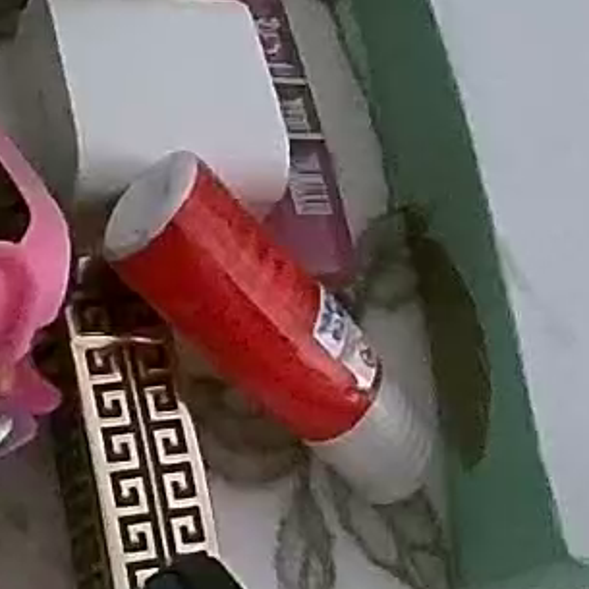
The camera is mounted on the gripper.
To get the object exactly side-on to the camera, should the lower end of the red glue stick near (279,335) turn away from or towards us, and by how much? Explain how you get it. Ends: lower (417,491); upper (133,184)
Axis, upper to lower (right, down, forward): (0.61, 0.63, 0.49)
Result: turn it 31 degrees towards us
